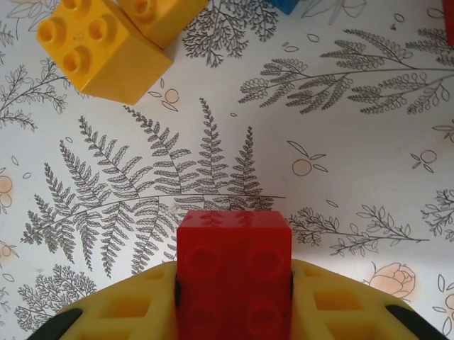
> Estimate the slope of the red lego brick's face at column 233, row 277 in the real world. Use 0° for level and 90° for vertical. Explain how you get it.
Normal (right, down, forward): x=-0.02, y=0.04, z=-1.00
Up: x=-0.24, y=0.09, z=-0.97
Result: 13°
